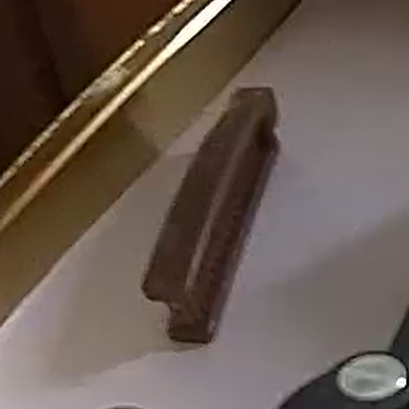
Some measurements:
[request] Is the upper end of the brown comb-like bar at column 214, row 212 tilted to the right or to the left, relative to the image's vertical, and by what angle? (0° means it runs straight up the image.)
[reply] 21° right.
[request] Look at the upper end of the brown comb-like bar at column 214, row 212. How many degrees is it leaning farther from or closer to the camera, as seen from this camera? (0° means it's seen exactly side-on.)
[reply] 42° farther.
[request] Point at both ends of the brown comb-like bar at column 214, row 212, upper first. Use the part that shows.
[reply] column 266, row 85 and column 167, row 341
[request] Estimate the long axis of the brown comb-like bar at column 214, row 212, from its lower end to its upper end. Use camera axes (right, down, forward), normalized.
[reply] x=0.31, y=-0.69, z=0.65
